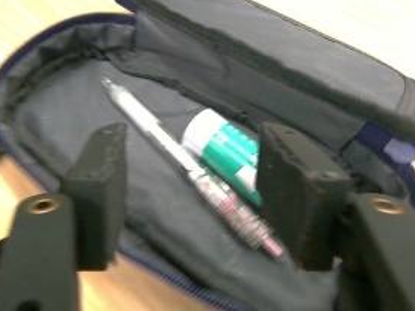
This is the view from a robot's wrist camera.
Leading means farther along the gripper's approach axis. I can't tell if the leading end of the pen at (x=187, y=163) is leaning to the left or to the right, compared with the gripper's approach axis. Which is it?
left
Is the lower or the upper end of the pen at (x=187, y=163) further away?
upper
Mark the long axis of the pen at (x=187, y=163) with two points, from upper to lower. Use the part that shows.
(x=103, y=78) and (x=278, y=256)
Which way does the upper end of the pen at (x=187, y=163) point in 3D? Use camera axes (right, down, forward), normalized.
(-0.68, -0.66, 0.30)
